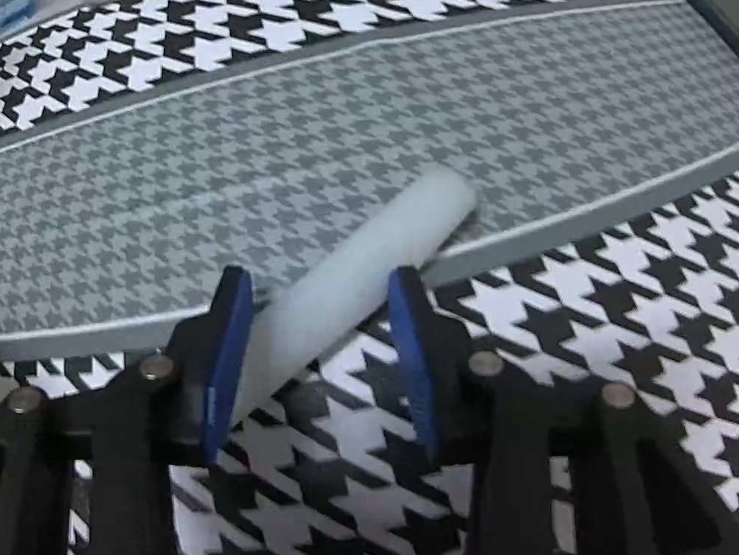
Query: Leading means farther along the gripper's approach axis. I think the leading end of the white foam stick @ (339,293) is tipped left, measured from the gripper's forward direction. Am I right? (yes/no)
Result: no
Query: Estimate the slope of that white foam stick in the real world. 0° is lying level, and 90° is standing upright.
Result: 2°
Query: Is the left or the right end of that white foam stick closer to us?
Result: the left end
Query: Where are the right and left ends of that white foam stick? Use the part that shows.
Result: (459,173) and (214,404)
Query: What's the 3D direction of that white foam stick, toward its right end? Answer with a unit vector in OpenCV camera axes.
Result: x=0.70, y=-0.68, z=0.23
